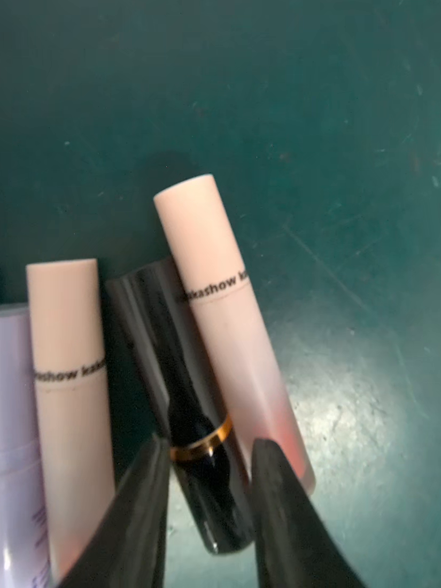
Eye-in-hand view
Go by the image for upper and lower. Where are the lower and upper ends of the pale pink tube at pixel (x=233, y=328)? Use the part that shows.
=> (x=295, y=498) and (x=180, y=182)
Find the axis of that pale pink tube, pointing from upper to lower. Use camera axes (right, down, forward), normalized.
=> (0.36, 0.93, 0.06)
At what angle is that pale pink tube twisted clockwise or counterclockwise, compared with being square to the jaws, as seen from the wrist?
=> Counterclockwise by 24°
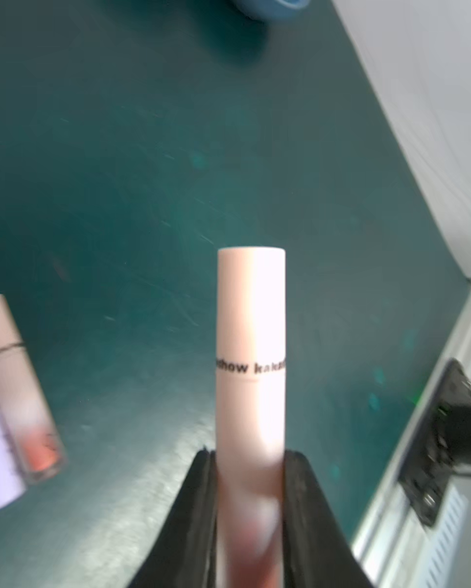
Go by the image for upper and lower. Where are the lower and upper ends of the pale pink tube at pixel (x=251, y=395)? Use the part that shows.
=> (x=249, y=587) and (x=251, y=247)
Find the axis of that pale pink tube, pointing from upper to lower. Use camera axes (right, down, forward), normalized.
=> (0.00, 1.00, 0.05)
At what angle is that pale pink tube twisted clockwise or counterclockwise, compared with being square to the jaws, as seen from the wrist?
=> Clockwise by 1°
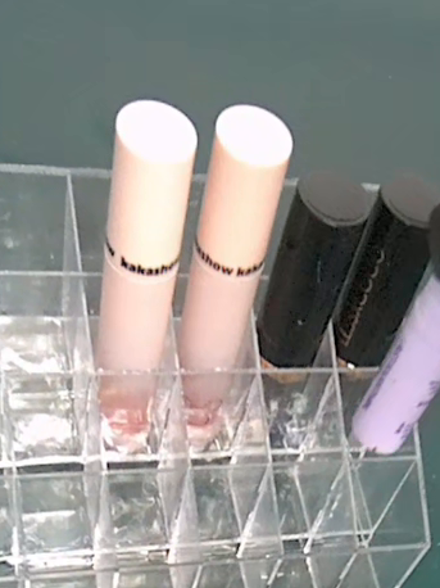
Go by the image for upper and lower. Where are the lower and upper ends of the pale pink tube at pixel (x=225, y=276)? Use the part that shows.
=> (x=194, y=423) and (x=261, y=108)
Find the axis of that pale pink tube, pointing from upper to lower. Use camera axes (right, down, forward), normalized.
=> (-0.20, 0.75, 0.63)
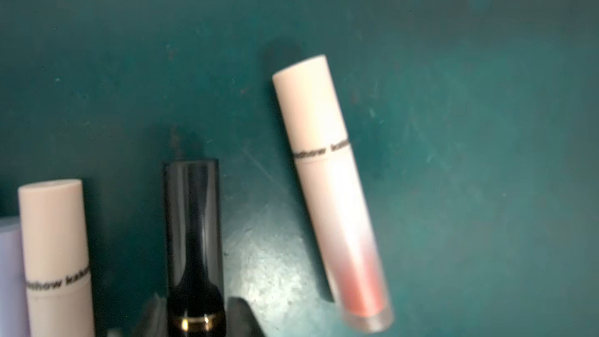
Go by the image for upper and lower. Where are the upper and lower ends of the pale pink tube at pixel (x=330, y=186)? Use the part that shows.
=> (x=296, y=63) and (x=371, y=332)
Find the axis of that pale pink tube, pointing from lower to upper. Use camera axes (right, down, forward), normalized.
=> (-0.26, -0.94, -0.20)
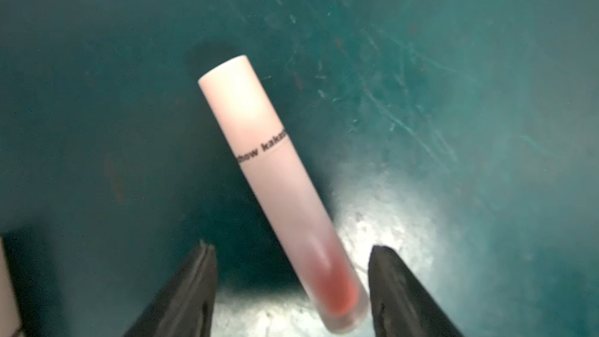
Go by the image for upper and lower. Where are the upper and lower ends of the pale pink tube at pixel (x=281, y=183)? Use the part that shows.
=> (x=221, y=64) and (x=354, y=327)
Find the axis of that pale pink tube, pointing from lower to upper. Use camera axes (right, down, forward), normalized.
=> (-0.48, -0.86, -0.16)
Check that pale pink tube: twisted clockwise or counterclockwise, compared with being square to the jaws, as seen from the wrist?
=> Counterclockwise
